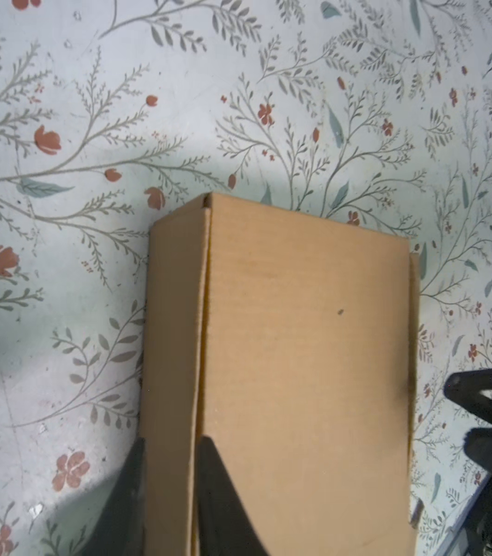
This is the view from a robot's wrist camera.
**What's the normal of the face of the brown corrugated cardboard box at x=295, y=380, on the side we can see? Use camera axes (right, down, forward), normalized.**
x=0.65, y=-0.02, z=-0.76

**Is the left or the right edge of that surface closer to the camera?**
Left.

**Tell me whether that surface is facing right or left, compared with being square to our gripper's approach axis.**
Right.

